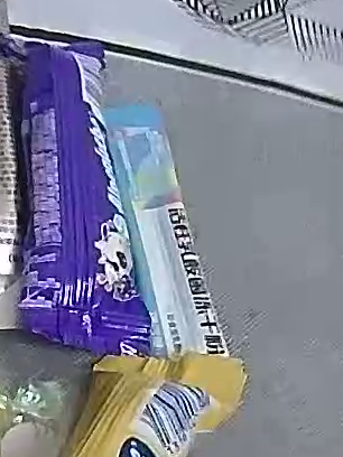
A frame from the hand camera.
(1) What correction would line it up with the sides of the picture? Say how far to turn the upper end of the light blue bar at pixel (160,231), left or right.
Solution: turn it 15° right
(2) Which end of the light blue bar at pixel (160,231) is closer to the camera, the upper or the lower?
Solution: lower
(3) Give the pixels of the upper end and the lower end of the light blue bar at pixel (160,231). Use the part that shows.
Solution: (125,103) and (193,361)
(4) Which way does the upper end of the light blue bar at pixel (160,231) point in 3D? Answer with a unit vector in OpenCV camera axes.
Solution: [-0.23, -0.83, 0.52]
